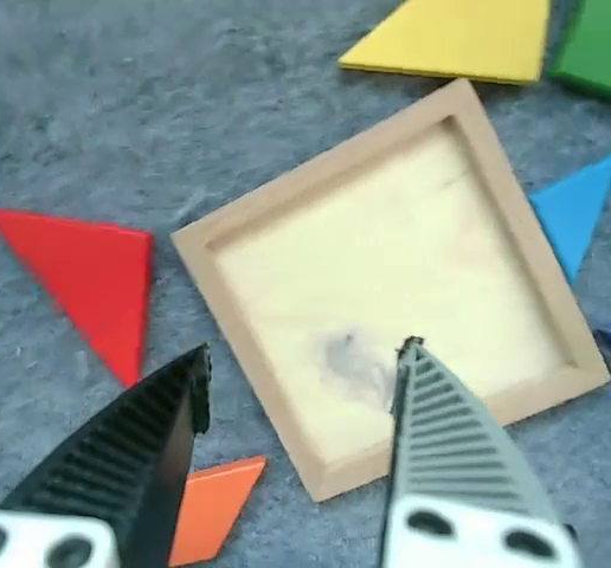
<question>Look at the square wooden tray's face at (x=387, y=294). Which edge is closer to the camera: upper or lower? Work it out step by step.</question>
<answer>Normal (right, down, forward): (0.04, 0.14, -0.99)
Result: Upper</answer>
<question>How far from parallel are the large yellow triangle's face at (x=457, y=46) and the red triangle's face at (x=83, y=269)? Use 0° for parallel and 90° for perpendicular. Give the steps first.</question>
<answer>Normal (right, down, forward): (0.04, 0.12, -0.99)
Other normal: (-0.06, 0.16, -0.98)
Result: 6°</answer>
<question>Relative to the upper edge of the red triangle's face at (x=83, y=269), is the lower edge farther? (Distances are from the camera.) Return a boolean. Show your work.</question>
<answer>Normal (right, down, forward): (-0.06, 0.16, -0.98)
Result: True</answer>
